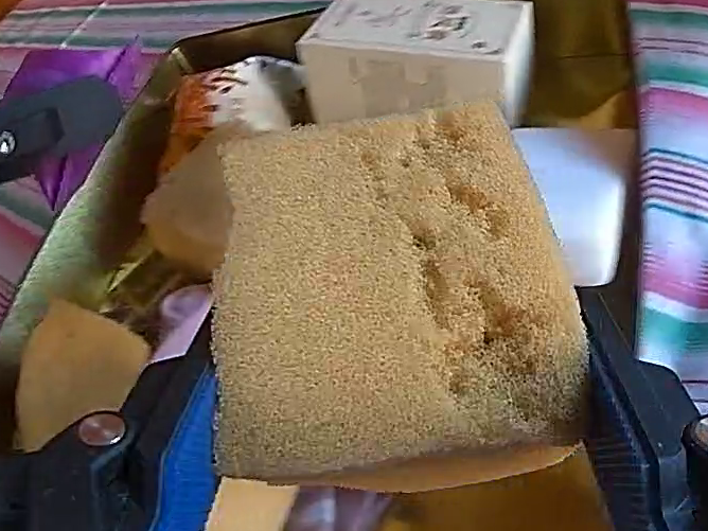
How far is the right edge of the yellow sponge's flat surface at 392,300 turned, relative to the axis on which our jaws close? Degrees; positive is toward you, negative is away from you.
-2
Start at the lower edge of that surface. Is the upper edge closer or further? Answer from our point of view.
Further.
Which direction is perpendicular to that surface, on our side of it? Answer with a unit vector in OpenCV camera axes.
[-0.02, -0.44, -0.90]
